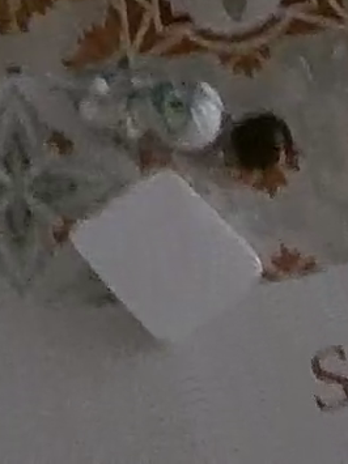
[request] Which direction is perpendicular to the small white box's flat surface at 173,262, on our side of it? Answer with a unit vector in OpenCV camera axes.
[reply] x=-0.02, y=-0.19, z=-0.98
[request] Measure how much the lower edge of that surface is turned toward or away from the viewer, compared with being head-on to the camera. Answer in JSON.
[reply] {"direction": "toward", "degrees": 9}
